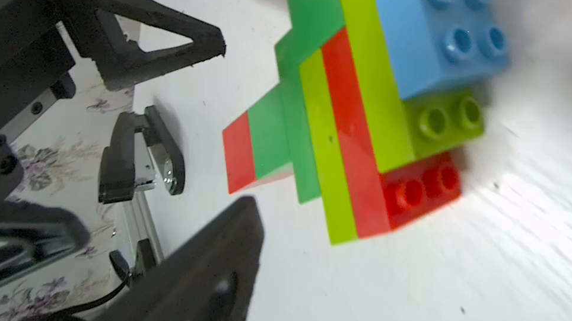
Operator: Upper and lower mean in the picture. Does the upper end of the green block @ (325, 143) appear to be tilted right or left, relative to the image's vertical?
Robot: Left.
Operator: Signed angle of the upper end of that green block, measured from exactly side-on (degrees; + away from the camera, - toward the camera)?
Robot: 6
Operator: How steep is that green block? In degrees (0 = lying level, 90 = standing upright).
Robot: 0 degrees.
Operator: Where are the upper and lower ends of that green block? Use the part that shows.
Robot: (308, 52) and (345, 243)
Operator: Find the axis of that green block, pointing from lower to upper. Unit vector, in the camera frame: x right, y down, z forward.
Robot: (-0.23, -0.97, 0.09)
